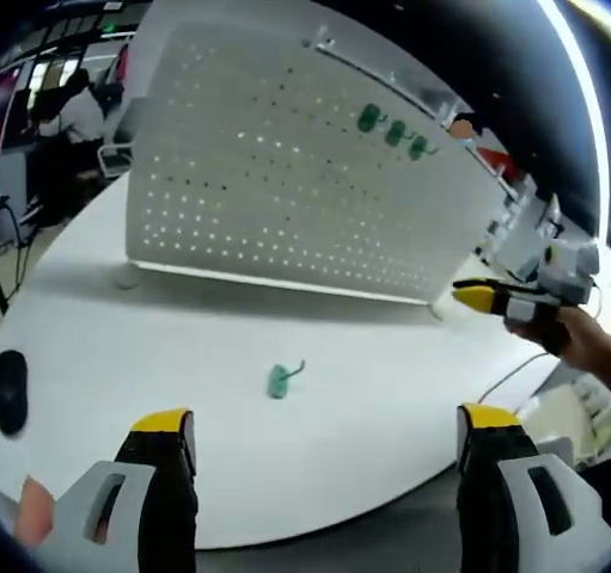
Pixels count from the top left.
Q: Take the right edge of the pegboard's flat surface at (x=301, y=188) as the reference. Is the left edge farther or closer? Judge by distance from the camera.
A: Closer
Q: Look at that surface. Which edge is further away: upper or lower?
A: The lower edge
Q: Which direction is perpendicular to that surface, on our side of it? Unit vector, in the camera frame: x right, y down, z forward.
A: (0.25, 0.64, -0.73)
